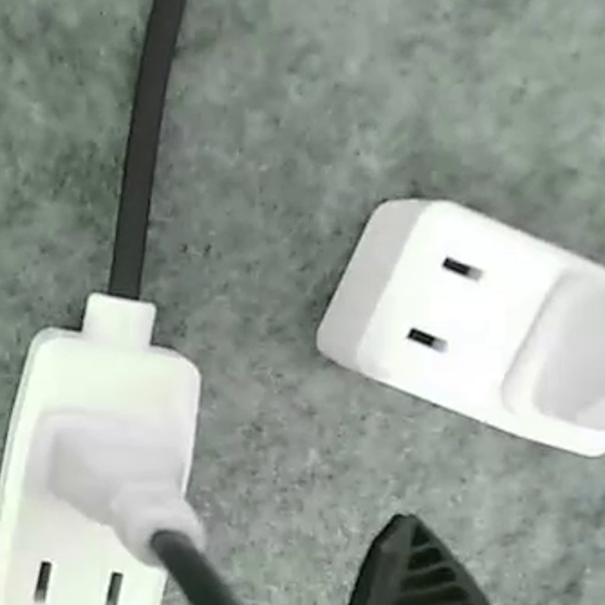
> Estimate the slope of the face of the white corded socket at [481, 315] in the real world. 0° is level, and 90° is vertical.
4 deg
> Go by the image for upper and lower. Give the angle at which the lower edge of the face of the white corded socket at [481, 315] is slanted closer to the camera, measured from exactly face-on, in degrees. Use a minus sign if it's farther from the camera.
-7
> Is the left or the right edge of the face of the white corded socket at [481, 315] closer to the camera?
left
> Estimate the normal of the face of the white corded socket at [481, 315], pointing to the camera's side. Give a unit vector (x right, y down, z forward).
x=0.27, y=0.10, z=-0.96
